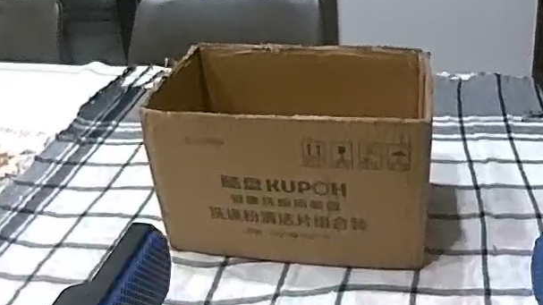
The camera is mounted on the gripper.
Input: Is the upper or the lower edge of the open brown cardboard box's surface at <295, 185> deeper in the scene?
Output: The lower edge
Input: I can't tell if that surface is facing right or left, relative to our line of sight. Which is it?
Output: Left
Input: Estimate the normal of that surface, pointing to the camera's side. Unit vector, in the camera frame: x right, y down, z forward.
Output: [-0.24, 0.54, -0.81]
